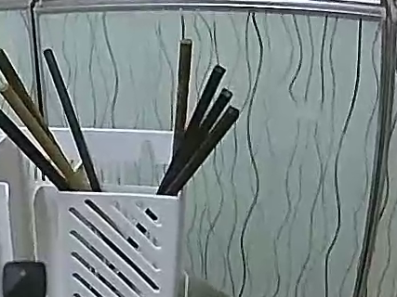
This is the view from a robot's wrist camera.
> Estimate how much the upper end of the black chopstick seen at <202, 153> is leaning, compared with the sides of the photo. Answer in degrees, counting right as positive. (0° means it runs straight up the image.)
38
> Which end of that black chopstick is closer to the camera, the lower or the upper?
upper
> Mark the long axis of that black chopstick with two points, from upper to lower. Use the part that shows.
<237, 107> and <166, 198>
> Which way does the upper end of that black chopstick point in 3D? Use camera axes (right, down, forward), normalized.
x=0.45, y=-0.59, z=-0.67
